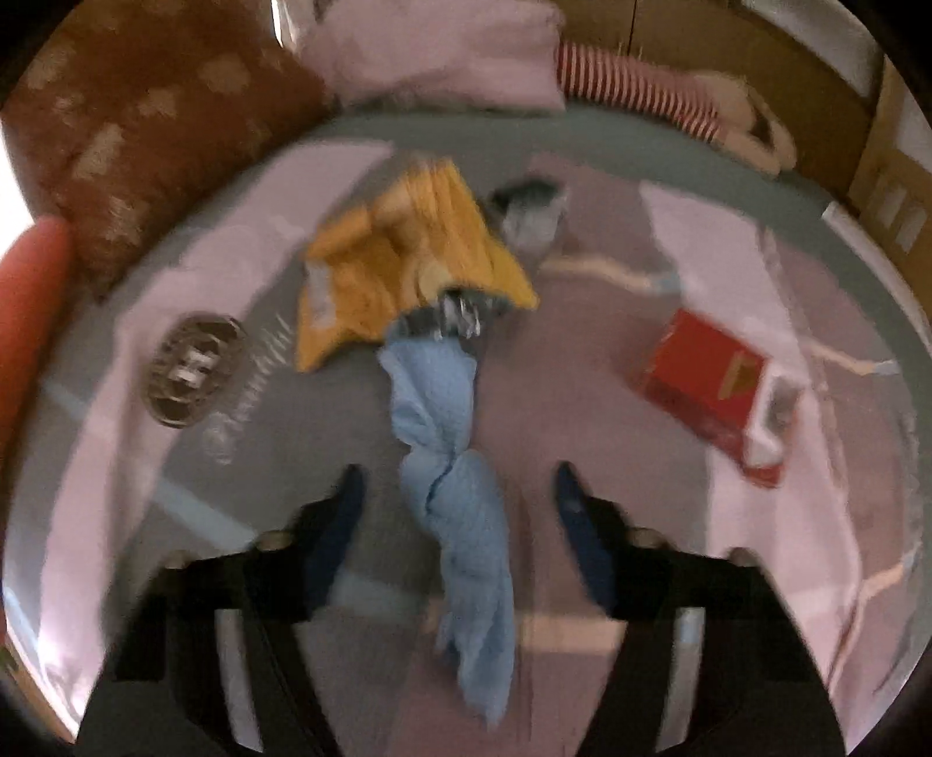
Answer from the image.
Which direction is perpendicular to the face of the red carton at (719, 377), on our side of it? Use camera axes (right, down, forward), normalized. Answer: (-0.16, -0.54, -0.83)
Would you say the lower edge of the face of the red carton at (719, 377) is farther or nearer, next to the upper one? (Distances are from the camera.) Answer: Nearer
